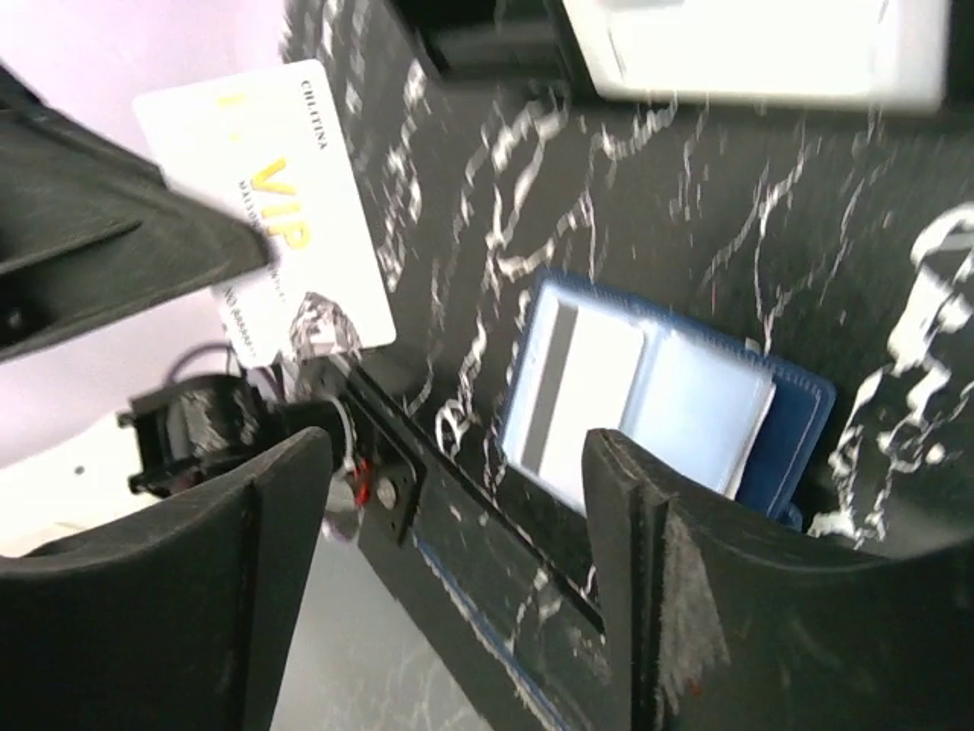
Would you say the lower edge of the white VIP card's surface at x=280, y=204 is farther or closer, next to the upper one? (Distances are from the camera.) farther
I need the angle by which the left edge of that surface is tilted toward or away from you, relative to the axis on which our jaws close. 1 degree toward
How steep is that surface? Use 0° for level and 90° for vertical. 56 degrees
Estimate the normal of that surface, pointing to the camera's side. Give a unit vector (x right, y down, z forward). x=0.04, y=0.44, z=-0.90
